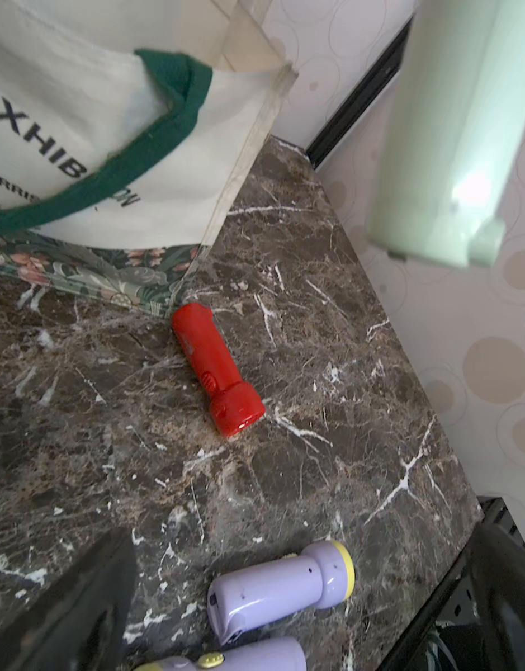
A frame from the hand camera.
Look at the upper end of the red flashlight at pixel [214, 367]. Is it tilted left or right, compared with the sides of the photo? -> left
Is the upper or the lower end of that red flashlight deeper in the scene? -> the upper end
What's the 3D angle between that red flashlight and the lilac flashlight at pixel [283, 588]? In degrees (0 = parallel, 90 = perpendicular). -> 69°
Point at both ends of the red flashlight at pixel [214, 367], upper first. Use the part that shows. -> [182, 306] and [246, 427]
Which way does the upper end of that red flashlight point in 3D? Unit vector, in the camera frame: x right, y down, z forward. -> [-0.50, -0.81, 0.29]
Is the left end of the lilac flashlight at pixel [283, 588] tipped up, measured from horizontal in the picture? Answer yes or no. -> no
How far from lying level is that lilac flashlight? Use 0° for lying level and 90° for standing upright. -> 4°
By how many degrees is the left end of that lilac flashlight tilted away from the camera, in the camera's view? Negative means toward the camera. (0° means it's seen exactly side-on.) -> -34
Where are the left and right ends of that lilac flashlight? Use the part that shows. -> [208, 615] and [353, 564]
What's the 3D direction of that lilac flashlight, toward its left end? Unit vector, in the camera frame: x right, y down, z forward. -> [-0.84, -0.11, -0.53]
